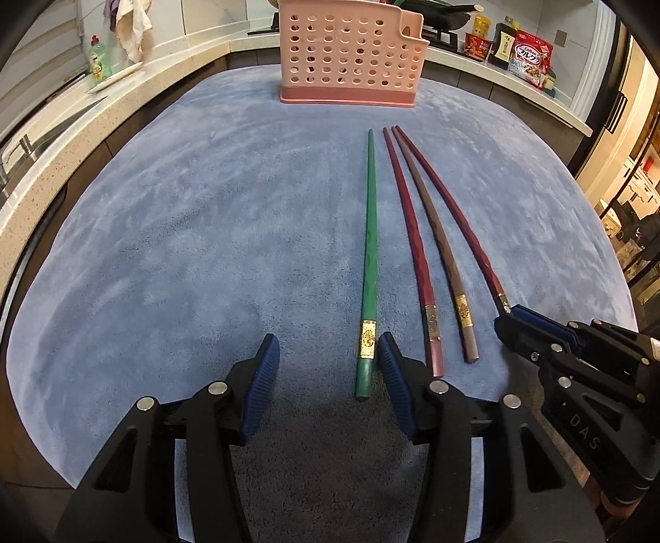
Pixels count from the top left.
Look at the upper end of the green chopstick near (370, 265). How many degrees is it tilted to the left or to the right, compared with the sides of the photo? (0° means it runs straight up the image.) 2° to the right
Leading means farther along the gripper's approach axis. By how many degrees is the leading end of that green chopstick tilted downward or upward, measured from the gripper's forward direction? 43° upward
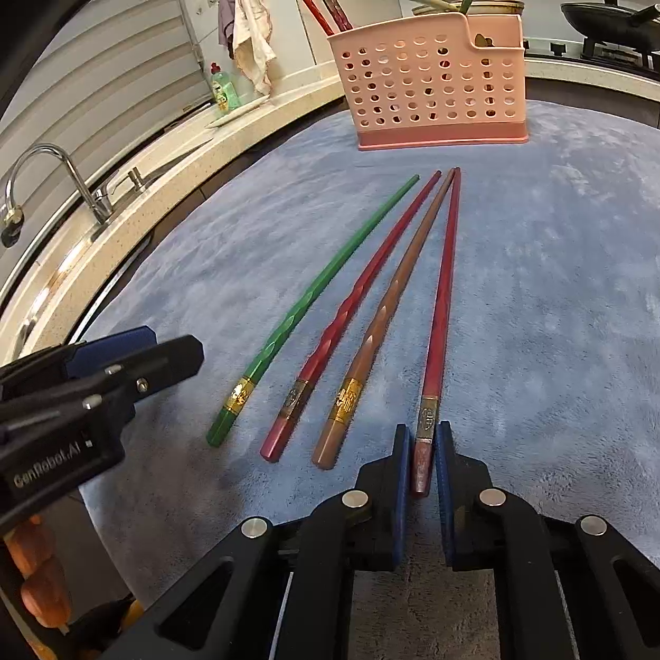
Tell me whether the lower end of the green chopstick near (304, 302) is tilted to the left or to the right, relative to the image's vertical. To the left
